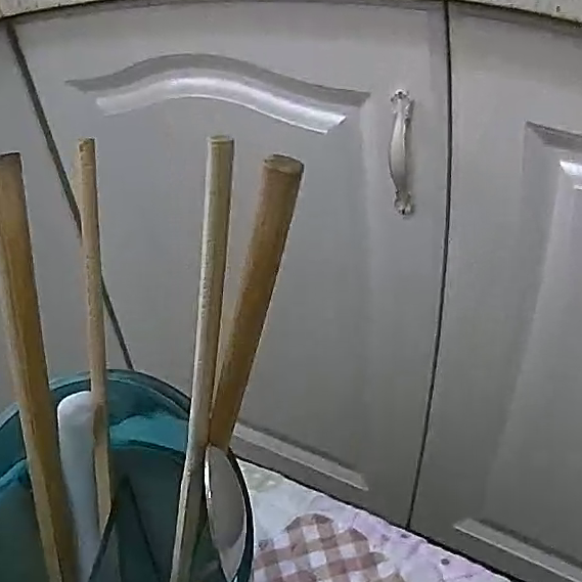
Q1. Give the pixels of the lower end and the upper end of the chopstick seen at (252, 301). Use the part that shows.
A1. (215, 446) and (287, 156)

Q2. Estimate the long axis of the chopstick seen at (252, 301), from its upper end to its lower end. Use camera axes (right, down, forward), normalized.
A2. (-0.24, 0.77, 0.59)

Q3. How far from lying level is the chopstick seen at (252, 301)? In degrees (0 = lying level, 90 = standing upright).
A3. 72°.

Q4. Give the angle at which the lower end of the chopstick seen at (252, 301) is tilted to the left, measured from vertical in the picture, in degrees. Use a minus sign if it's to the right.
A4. 14

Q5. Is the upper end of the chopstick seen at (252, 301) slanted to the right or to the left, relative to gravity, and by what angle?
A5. 18° right.

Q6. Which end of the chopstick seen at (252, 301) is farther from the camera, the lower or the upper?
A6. Lower.

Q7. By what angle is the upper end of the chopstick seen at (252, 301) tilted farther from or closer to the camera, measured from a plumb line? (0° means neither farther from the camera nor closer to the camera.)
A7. 4° closer.

